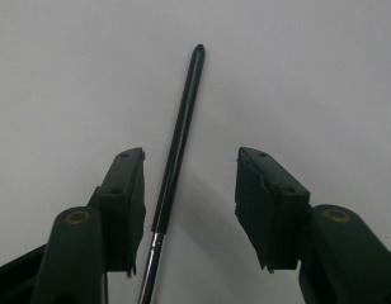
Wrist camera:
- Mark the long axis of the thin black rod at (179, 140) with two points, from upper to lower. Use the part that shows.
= (201, 44) and (157, 232)
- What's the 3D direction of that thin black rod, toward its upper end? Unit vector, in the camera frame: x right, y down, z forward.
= (0.21, -0.96, 0.21)
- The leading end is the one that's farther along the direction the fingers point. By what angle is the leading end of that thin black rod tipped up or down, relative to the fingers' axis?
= Up by 61 degrees.
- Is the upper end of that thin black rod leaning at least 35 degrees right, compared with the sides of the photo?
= No.
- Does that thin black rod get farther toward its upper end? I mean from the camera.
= Yes.
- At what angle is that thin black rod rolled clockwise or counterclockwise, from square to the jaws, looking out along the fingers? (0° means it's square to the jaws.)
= Clockwise by 15 degrees.
